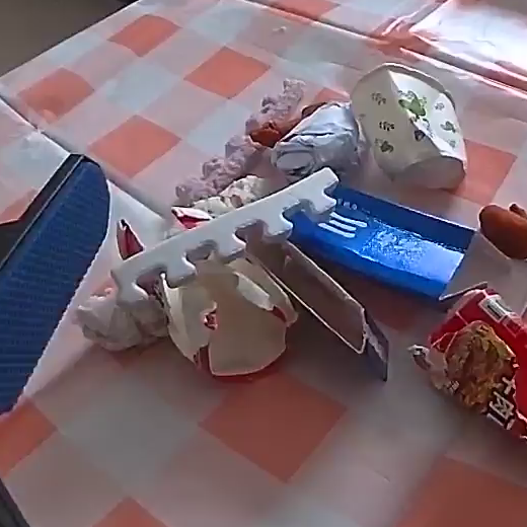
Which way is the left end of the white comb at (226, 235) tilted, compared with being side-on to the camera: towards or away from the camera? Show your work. Ends: left (111, 283); right (339, 181)
Axis, right to left (right, down, forward): x=-0.85, y=0.44, z=-0.29
Result: towards
